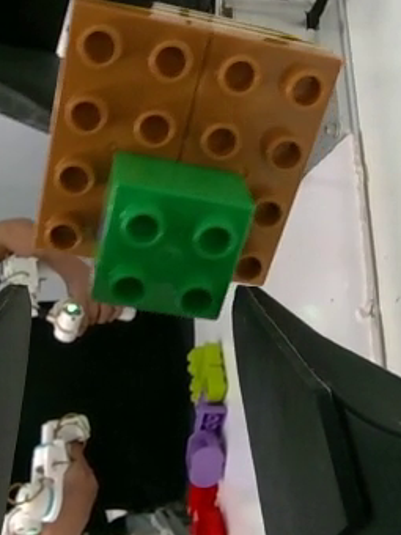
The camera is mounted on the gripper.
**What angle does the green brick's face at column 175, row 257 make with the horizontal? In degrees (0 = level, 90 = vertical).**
82°

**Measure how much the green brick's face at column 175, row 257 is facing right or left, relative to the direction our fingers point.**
left by 4°

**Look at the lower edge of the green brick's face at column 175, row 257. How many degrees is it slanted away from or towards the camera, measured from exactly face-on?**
away from the camera by 30°

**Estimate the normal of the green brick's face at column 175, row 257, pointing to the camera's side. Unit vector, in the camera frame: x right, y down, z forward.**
(0.03, 0.52, -0.86)

